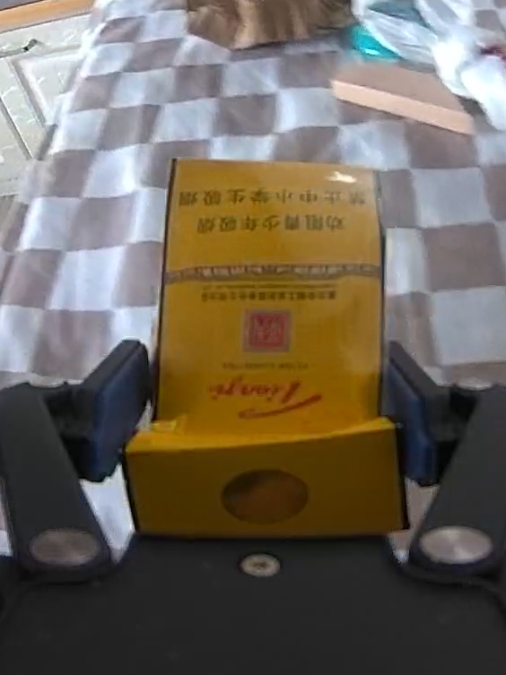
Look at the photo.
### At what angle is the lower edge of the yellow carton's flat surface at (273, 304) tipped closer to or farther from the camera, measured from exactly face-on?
21° closer

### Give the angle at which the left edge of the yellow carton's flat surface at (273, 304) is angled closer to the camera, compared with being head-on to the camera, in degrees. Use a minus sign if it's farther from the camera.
-5

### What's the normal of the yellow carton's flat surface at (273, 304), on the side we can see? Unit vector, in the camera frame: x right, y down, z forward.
(-0.10, -0.32, -0.94)

